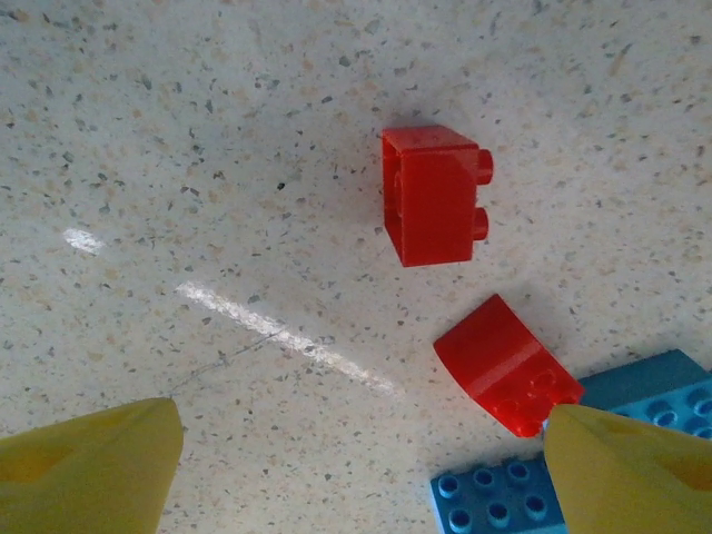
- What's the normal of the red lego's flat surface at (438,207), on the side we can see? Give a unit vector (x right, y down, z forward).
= x=0.06, y=0.46, z=-0.88
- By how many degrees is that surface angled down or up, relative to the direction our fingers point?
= 1 degree down
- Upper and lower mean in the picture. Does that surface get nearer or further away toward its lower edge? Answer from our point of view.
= further away
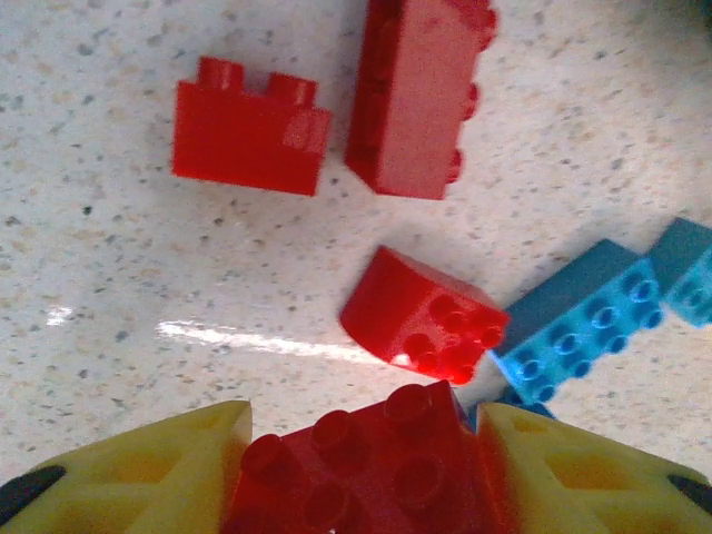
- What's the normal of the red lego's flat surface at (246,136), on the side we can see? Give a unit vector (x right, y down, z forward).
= x=0.22, y=0.41, z=-0.89
